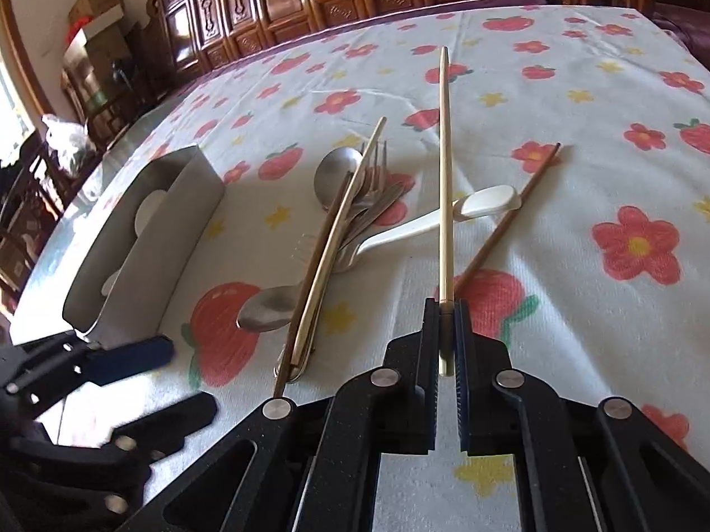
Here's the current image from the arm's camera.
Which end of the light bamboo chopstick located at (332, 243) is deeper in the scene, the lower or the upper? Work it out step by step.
Ends: upper (383, 116); lower (292, 372)
Axis, lower to upper (right, down, forward): x=0.27, y=-0.87, z=0.40
Result: Upper
